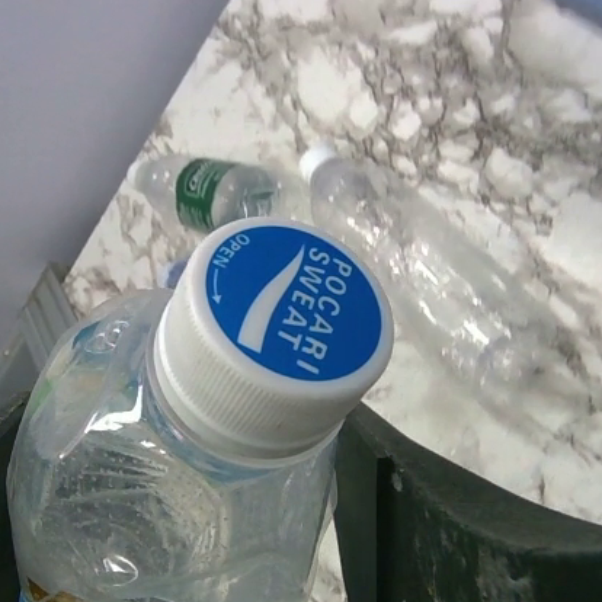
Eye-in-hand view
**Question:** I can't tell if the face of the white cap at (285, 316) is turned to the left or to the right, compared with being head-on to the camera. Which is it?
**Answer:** To the right

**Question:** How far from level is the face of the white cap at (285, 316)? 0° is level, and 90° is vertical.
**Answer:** 63°

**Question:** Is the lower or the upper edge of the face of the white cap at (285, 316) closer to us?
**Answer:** The lower edge

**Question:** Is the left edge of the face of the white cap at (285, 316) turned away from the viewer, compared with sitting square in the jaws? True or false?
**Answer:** False

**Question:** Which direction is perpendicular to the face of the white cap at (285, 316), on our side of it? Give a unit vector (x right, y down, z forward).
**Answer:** [0.39, -0.51, -0.77]

